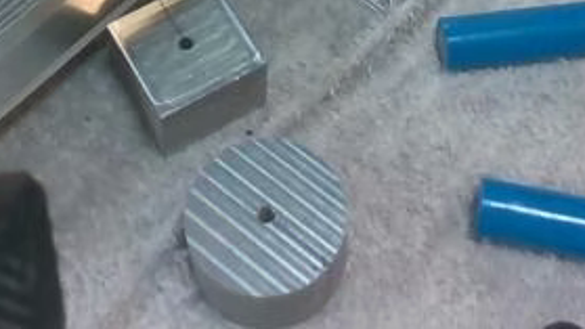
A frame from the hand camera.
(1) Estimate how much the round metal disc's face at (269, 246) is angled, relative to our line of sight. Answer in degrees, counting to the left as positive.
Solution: 3
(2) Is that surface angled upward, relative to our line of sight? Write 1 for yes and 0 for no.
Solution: 1
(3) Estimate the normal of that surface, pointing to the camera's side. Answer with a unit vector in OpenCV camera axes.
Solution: (-0.03, -0.37, -0.93)
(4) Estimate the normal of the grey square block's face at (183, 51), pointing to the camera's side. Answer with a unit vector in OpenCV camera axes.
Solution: (0.00, -0.37, -0.93)
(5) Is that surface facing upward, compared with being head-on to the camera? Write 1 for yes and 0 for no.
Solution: 1
